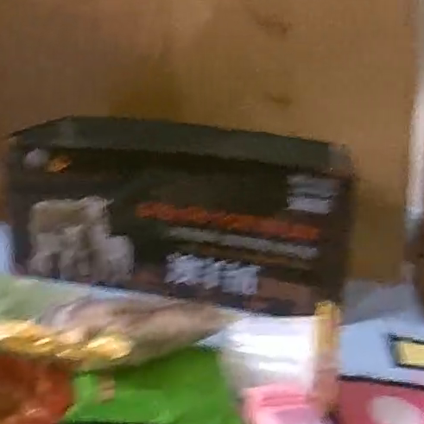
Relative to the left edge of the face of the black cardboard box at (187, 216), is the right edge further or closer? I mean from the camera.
Closer.
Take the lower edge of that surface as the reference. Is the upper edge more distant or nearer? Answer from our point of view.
Nearer.
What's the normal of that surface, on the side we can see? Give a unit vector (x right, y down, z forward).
(-0.12, 0.21, -0.97)
